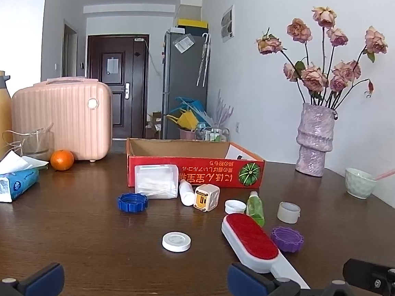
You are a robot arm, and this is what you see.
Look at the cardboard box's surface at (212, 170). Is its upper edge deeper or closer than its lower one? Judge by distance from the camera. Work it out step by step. Normal (right, down, forward): (0.26, 0.25, -0.93)
Result: Closer.
